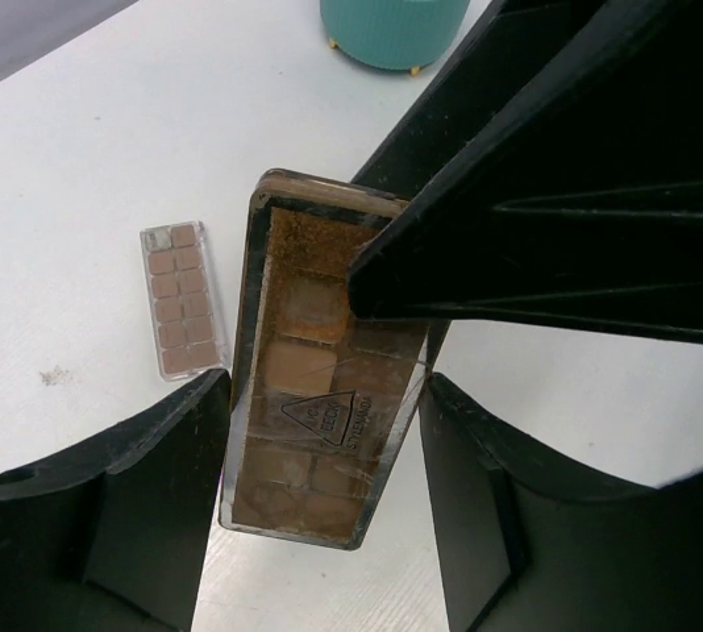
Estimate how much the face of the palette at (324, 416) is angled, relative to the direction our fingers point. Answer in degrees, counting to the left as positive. 1
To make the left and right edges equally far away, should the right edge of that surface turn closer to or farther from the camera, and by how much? Turn it farther from the camera by 4°
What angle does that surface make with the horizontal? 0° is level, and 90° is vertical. 48°
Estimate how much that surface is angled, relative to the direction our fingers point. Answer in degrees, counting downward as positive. -24
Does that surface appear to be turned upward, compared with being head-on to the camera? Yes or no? No
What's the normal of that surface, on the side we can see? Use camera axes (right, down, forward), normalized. (-0.01, 0.43, -0.90)
